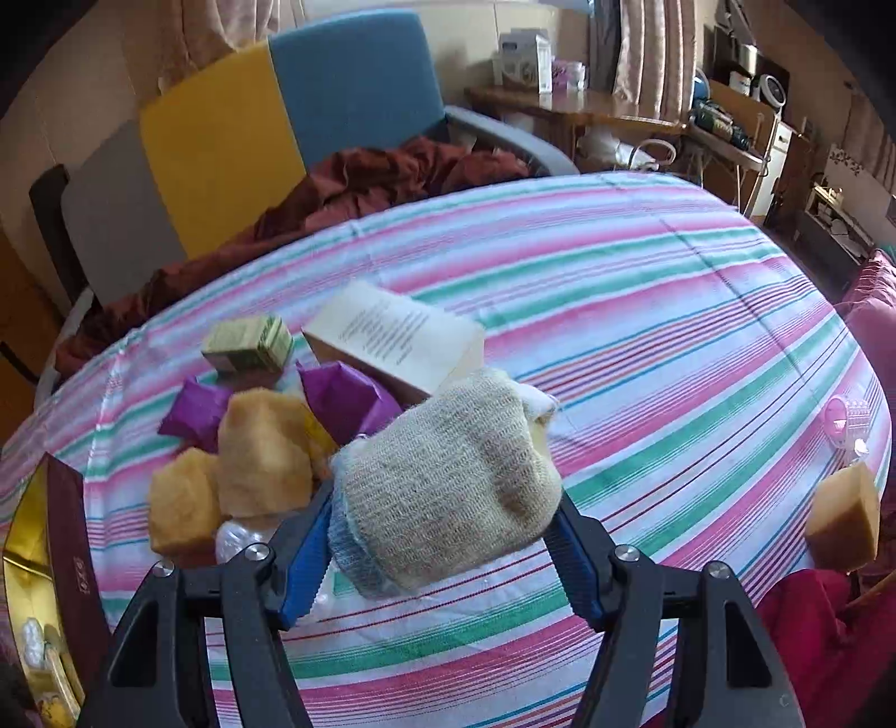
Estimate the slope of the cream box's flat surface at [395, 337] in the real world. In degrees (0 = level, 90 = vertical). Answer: 2°.
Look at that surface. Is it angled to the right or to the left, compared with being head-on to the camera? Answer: To the left.
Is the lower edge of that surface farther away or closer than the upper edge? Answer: Closer.
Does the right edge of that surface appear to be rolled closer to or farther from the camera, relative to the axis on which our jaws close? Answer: Closer to the camera.
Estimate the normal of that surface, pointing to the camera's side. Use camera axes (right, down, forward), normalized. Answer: x=-0.12, y=-0.61, z=-0.78
